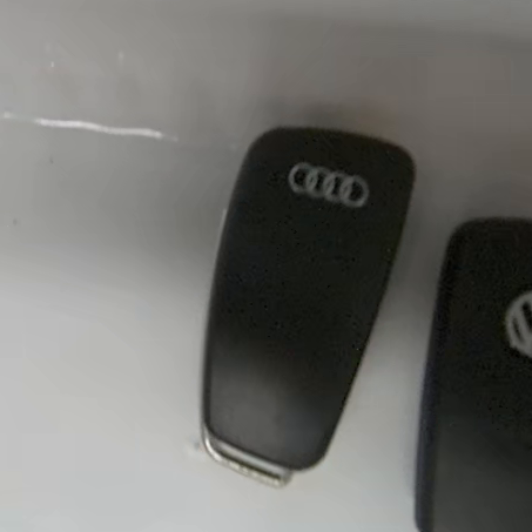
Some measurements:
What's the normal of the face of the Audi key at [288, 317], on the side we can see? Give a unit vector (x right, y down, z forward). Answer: (0.00, 0.03, -1.00)
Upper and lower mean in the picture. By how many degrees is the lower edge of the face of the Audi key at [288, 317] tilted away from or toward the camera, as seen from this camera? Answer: Away by 5°.
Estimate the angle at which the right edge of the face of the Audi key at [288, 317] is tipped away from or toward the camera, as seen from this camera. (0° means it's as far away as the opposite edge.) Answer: Away by 1°.
